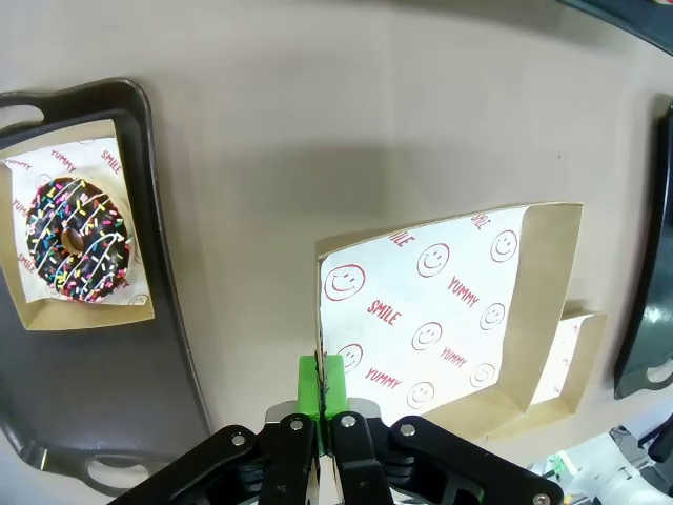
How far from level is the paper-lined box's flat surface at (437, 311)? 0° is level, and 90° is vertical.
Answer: 14 deg
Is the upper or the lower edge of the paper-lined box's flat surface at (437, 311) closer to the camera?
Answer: the upper edge
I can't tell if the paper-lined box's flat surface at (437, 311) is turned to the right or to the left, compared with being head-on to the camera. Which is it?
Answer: to the right
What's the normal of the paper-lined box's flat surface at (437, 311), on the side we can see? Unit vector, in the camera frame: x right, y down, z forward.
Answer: x=0.36, y=0.37, z=-0.85
